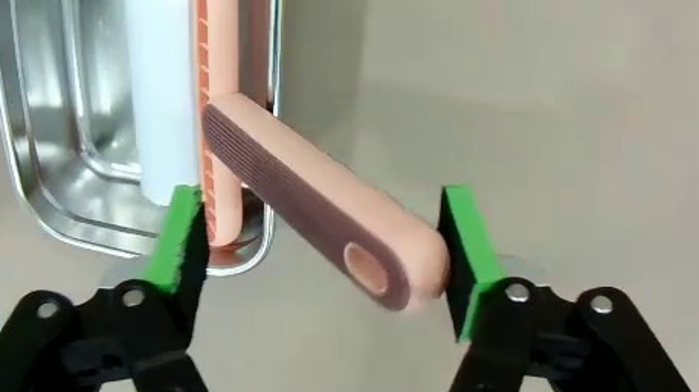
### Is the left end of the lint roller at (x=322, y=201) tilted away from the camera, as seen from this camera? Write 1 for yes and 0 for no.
1

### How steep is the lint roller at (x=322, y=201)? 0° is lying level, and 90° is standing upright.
47°.

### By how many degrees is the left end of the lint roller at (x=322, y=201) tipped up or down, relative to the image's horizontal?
40° up.

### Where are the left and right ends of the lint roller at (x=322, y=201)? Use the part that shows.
(x=208, y=103) and (x=439, y=295)

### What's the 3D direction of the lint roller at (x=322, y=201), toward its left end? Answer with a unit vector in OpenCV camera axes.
[-0.61, -0.47, 0.63]

